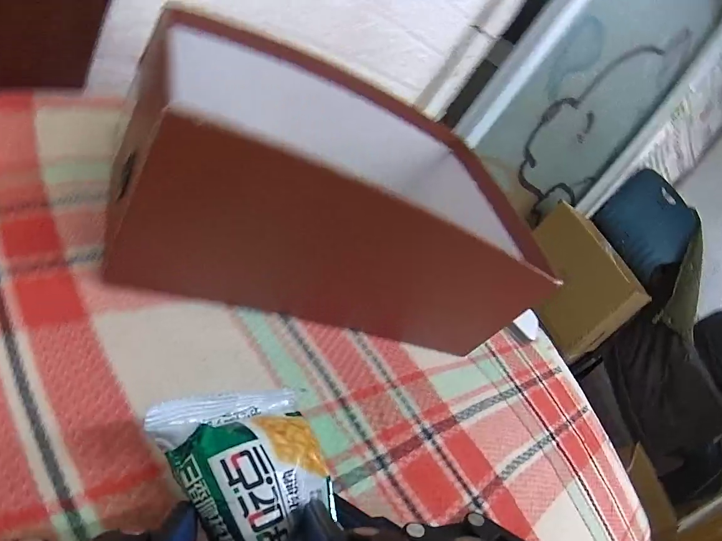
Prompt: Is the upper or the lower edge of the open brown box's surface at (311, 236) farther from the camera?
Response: Lower

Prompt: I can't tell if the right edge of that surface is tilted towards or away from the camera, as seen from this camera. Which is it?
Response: Away

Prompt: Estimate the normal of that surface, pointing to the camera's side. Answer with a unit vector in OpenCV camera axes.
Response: [0.24, 0.76, -0.61]

